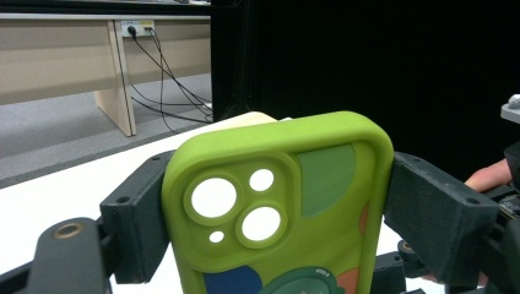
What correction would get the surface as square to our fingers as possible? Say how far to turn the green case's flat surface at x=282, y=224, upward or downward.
turn it up by 1 deg
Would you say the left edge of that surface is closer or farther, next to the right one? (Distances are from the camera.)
closer
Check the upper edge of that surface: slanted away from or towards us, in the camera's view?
towards
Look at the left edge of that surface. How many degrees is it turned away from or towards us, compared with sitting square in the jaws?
towards by 12 deg
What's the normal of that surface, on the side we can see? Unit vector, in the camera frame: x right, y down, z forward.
(0.20, 0.33, -0.92)
